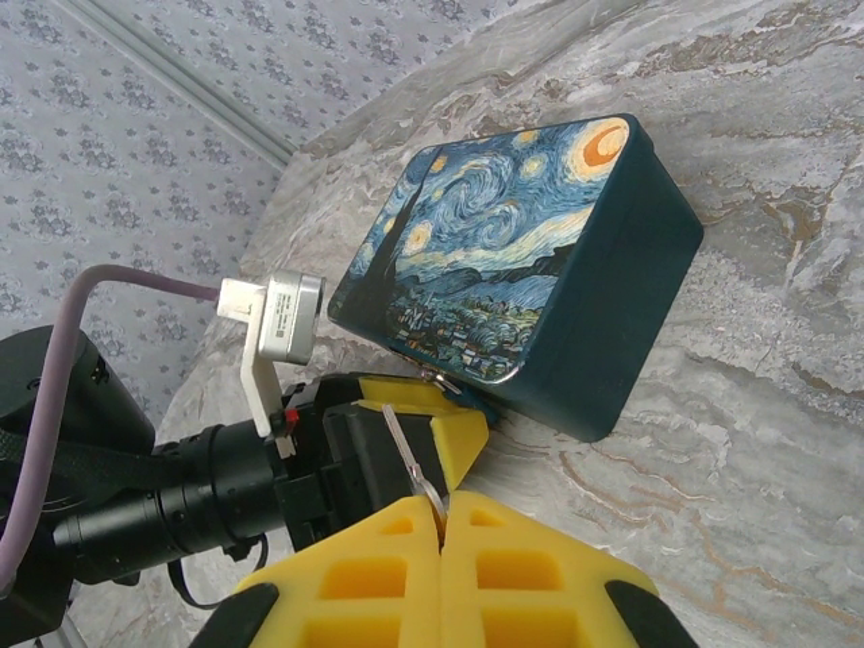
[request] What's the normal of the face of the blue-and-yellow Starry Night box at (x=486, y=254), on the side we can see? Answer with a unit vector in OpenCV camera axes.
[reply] (-0.69, -0.43, -0.58)
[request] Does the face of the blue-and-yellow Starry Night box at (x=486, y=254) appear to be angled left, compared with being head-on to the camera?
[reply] yes
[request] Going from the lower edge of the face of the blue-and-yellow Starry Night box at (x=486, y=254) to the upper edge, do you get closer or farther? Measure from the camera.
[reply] farther
